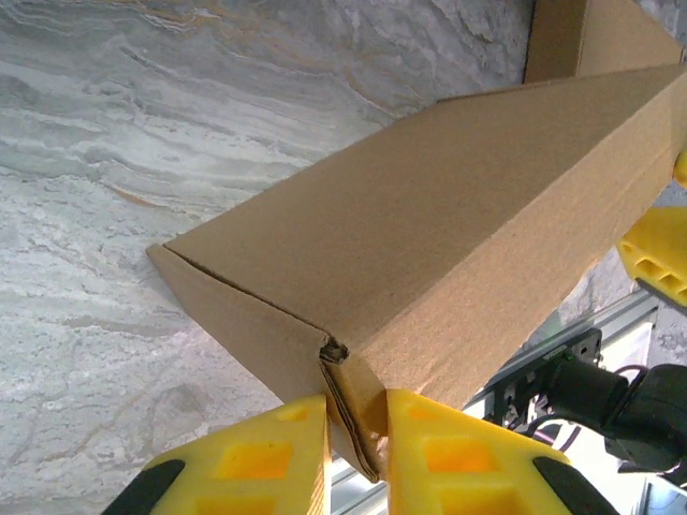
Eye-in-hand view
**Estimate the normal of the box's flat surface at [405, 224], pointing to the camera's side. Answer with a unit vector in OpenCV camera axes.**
x=-0.30, y=-0.85, z=-0.44

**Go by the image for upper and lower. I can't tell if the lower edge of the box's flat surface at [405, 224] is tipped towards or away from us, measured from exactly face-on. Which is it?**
Towards.

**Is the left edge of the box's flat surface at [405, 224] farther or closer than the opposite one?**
Farther.

